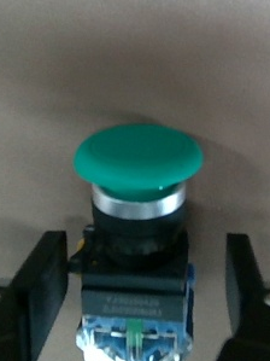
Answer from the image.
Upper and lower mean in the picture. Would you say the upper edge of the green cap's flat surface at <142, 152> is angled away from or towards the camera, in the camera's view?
Away
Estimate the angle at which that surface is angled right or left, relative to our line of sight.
3 deg right
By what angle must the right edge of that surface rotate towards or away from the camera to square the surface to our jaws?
Turn it 4 deg towards the camera
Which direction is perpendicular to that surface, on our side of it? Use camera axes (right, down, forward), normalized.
(0.02, -0.82, -0.58)
